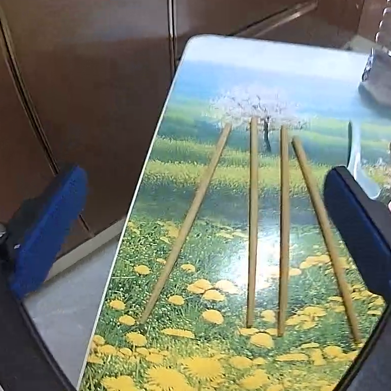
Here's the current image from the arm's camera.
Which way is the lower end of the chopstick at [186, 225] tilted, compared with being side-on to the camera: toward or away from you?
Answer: toward me
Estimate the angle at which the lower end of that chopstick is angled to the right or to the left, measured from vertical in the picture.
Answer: to the left by 24 deg
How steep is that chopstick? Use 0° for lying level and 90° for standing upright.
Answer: 1 deg
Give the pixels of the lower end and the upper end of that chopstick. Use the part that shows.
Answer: [141, 323] and [229, 123]
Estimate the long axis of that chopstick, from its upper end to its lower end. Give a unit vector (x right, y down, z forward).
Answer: x=-0.33, y=0.78, z=-0.53
